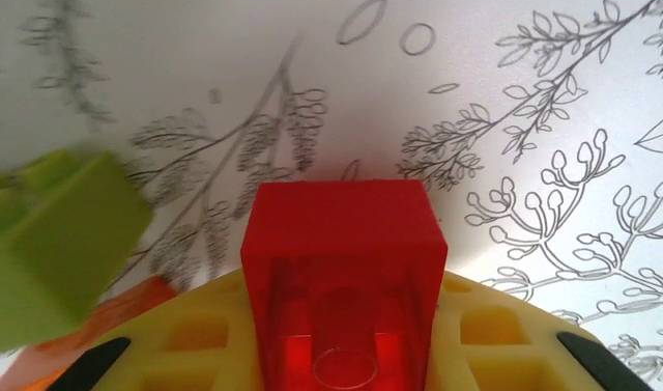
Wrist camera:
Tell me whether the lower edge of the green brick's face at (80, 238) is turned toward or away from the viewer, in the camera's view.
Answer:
Toward
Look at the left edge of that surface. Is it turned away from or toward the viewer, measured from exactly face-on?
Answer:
Toward
